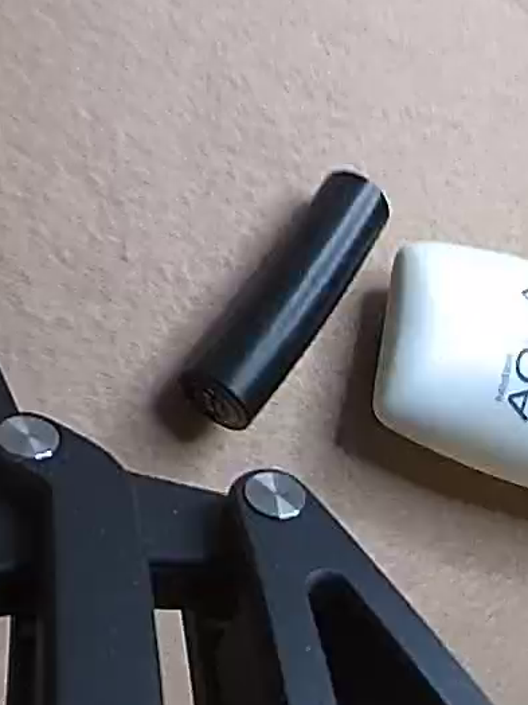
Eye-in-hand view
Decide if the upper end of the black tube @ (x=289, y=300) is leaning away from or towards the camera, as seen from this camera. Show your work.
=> Ends: upper (x=367, y=177); lower (x=201, y=416)
Axis, lower to upper (right, down, forward): (0.55, -0.73, 0.41)
Result: Away
